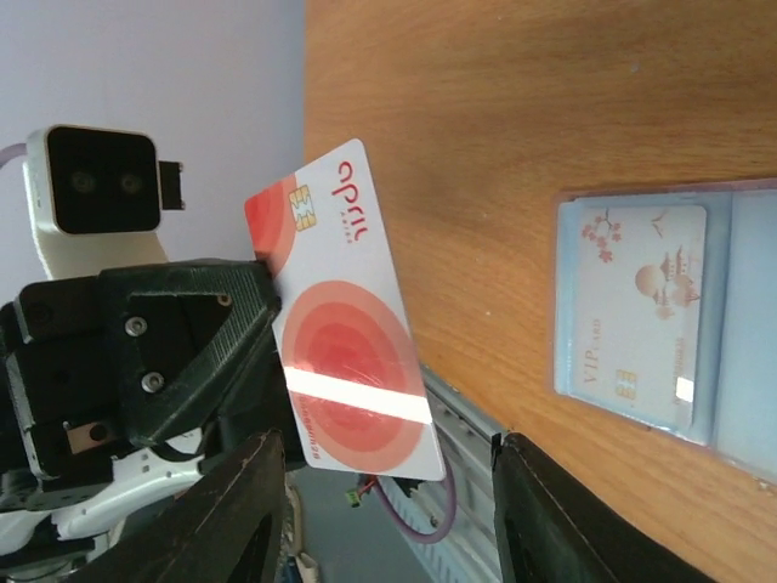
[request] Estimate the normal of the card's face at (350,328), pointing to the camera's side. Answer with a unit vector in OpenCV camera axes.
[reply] [-0.63, 0.17, -0.76]
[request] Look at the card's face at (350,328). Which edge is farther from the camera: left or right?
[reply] the left edge
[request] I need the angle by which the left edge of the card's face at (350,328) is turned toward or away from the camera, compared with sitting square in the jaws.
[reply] away from the camera by 39°
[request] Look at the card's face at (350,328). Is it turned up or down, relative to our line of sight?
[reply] down
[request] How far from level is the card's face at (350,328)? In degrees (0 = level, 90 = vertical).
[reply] 23°
